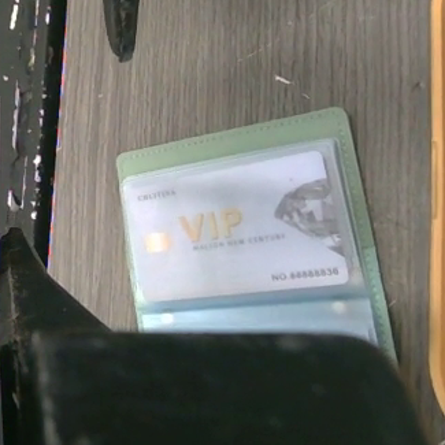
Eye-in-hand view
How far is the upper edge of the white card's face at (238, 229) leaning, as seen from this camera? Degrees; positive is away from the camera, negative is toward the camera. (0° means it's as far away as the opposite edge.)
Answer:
2
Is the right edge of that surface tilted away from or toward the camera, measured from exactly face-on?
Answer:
toward
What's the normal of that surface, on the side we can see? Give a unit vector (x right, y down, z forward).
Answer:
[-0.26, -0.05, -0.96]
